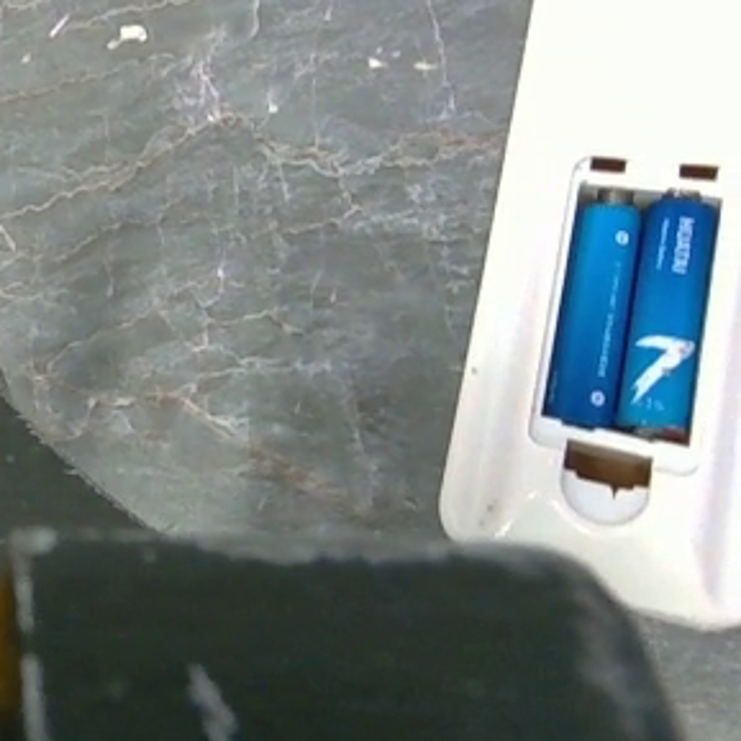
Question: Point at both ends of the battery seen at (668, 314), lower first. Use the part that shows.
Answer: (652, 434) and (684, 194)

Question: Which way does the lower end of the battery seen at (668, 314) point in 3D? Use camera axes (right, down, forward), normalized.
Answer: [-0.20, 0.96, -0.20]

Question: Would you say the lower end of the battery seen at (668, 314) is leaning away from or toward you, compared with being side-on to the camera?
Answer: toward

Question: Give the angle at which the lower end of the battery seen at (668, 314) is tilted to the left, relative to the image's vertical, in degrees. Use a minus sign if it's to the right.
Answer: 8

